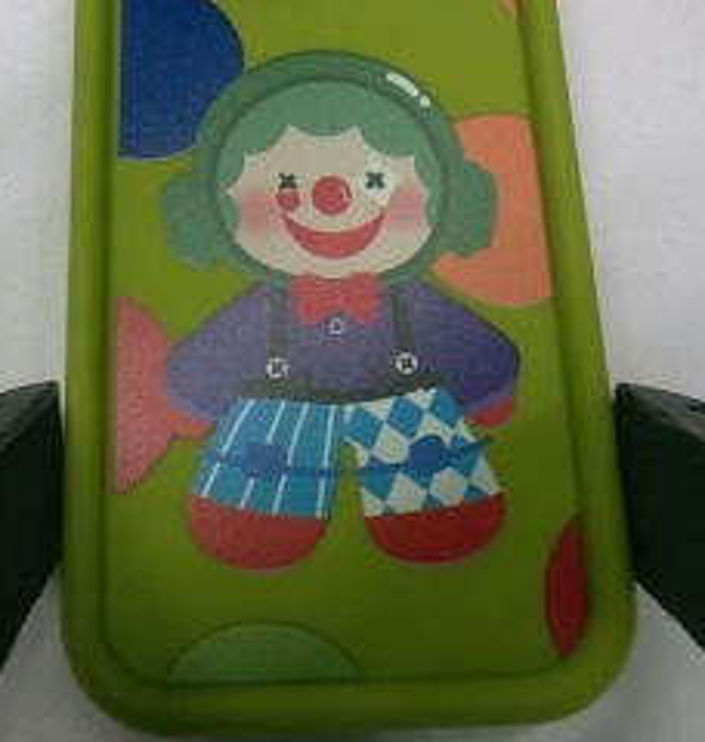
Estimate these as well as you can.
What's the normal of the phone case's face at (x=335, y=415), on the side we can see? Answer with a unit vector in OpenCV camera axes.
(0.10, -0.13, -0.99)

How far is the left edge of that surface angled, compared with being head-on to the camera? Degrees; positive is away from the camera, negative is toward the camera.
-4

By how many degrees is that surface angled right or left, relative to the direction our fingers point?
0°.

